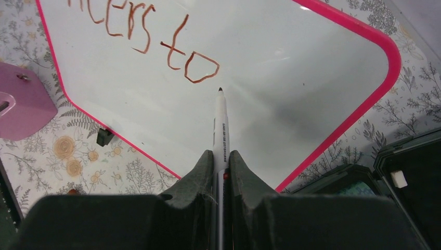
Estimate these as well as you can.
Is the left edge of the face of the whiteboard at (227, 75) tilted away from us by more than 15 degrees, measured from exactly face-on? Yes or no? yes
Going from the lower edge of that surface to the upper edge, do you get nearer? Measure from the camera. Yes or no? yes
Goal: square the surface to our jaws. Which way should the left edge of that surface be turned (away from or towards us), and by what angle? turn it towards us by 25 degrees
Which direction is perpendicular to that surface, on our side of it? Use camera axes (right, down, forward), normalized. [-0.43, 0.58, -0.69]
